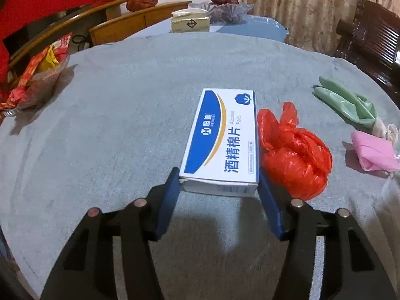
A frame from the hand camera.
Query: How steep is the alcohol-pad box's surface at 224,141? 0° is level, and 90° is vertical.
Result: 3 degrees.
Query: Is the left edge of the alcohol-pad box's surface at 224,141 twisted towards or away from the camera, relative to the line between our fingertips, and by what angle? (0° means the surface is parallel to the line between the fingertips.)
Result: Away by 4 degrees.
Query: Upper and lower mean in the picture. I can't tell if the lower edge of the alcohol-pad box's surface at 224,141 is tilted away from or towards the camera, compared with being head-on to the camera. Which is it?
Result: Towards.
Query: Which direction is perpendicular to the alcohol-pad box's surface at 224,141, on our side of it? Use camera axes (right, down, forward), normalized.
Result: (-0.14, -0.55, -0.82)
